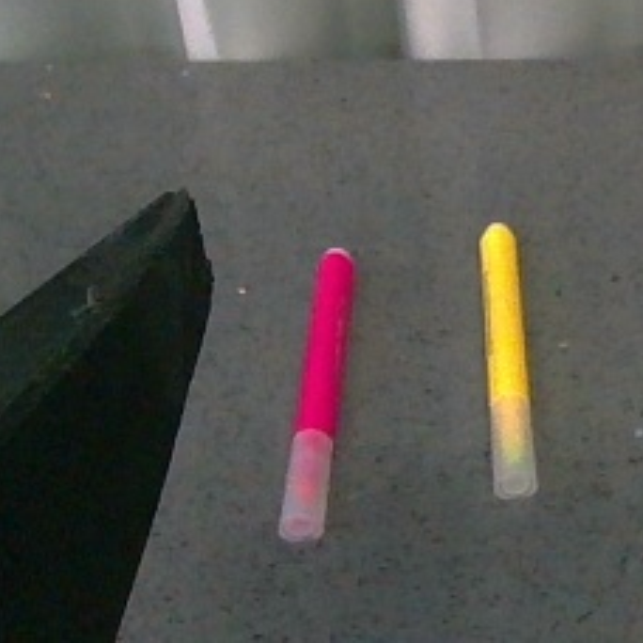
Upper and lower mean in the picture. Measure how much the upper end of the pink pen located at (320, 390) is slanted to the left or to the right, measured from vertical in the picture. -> To the right by 8 deg
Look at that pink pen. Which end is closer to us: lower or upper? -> The lower end
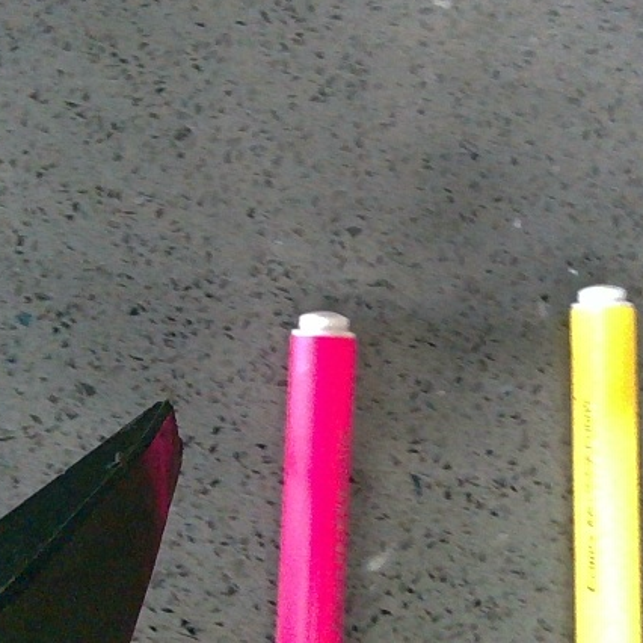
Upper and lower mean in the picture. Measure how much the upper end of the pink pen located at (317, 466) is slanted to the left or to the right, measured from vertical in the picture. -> To the right by 3 deg
